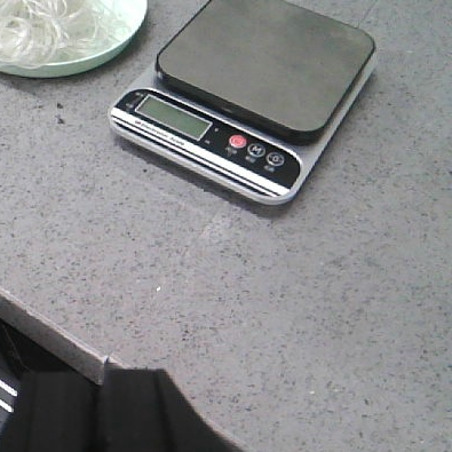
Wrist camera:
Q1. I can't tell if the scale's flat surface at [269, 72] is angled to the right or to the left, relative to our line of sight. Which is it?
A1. Right

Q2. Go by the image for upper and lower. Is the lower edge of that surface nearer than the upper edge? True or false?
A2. True

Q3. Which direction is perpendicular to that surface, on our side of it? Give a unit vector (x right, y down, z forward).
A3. (0.23, -0.59, -0.77)

